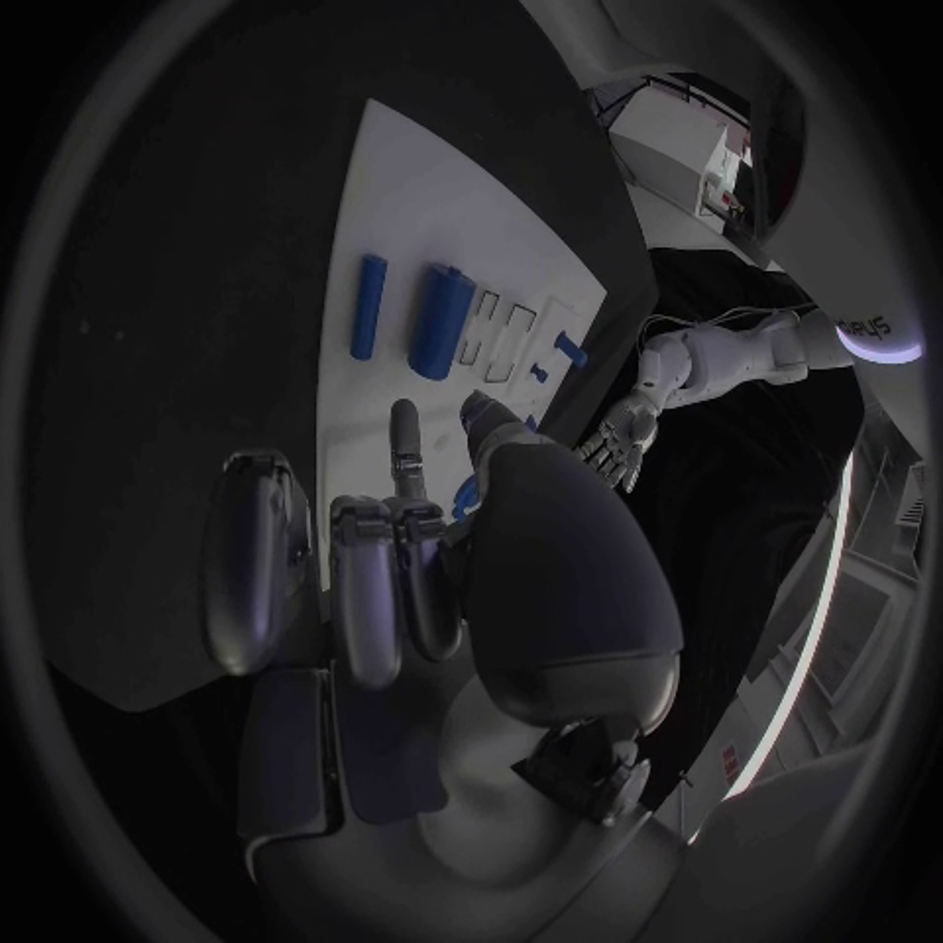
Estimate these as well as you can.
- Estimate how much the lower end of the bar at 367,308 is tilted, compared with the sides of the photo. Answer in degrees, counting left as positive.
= 9
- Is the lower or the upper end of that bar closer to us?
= Upper.
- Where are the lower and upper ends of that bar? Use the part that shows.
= 360,360 and 376,256
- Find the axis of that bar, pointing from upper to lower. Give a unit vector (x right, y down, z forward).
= (-0.36, 0.69, 0.63)
